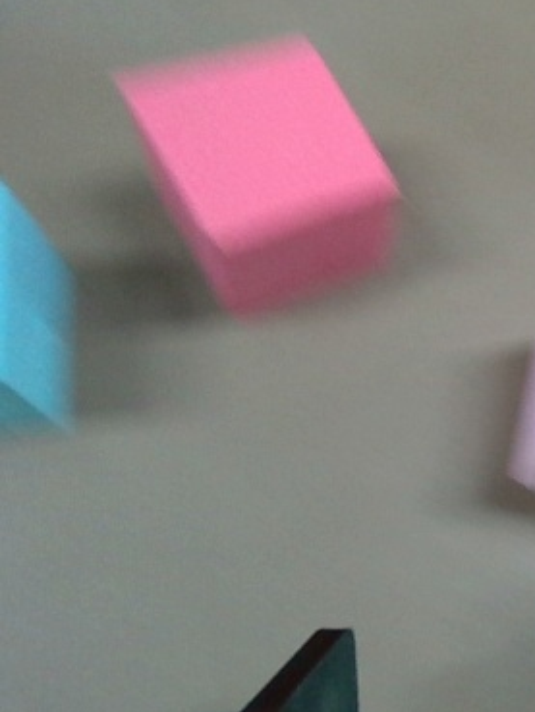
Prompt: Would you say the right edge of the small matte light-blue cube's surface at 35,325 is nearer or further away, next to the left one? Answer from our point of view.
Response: further away

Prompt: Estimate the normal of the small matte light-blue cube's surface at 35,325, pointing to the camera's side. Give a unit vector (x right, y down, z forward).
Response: [1.00, -0.06, -0.06]

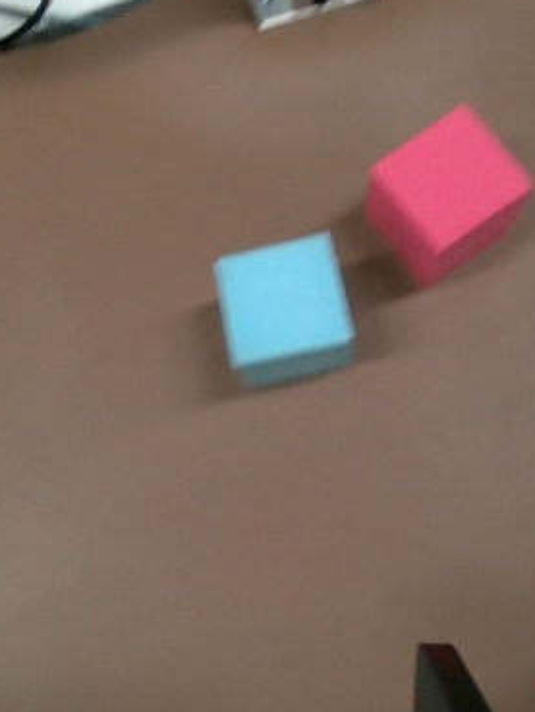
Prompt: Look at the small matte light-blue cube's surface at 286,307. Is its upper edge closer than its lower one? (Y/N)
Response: N

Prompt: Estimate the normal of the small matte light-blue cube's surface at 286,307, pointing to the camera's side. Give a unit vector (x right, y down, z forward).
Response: [-0.09, -0.22, -0.97]

